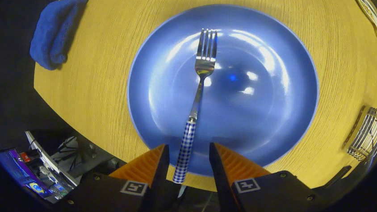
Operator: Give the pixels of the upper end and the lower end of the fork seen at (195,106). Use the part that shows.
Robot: (211,29) and (176,183)
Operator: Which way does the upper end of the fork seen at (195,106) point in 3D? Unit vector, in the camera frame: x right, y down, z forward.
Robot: (0.20, -0.98, 0.02)
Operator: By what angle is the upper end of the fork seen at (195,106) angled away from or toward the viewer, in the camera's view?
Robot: Away by 2°
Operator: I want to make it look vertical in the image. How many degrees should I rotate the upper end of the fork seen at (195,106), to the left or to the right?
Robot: Turn it left by 13°
